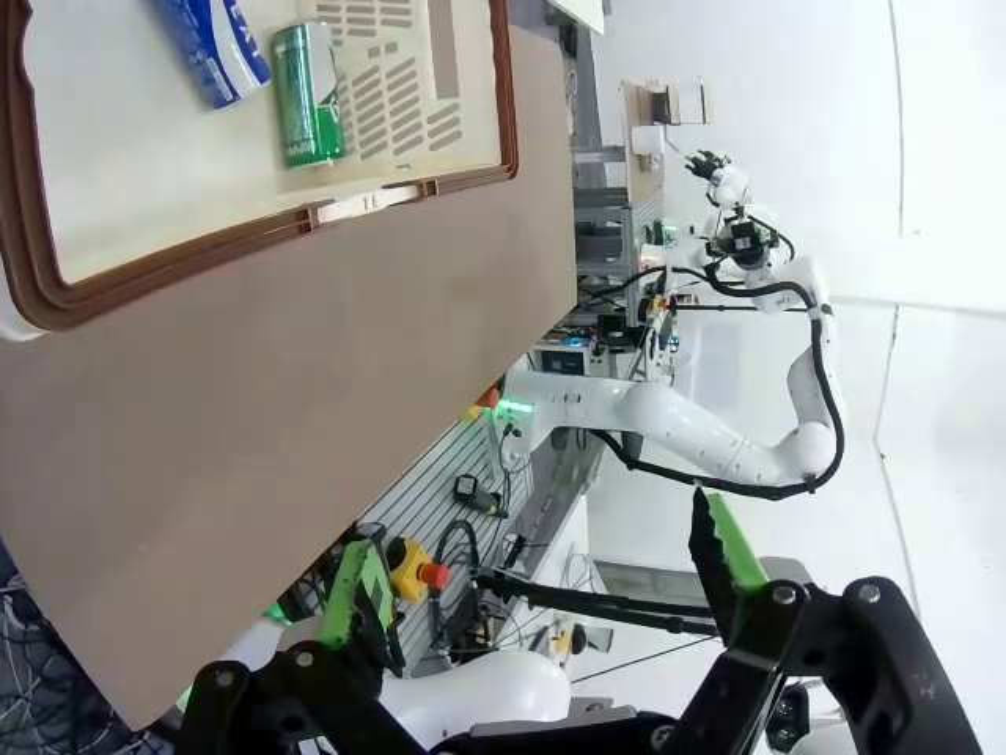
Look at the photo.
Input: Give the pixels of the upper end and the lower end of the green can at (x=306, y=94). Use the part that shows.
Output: (x=299, y=24) and (x=315, y=164)
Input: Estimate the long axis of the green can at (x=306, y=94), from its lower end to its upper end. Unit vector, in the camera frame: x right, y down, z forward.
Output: (-0.09, -0.91, -0.41)
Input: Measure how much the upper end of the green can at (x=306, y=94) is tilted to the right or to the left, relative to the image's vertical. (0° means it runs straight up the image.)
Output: 7° left
